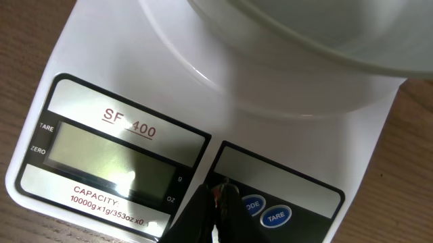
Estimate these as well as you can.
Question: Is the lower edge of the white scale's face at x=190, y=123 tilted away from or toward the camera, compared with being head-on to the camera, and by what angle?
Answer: Away by 7°.

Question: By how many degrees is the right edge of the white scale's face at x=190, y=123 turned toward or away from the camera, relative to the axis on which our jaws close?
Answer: Away by 6°.

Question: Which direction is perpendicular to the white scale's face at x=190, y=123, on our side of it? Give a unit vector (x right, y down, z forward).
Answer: (0.09, 0.11, -0.99)

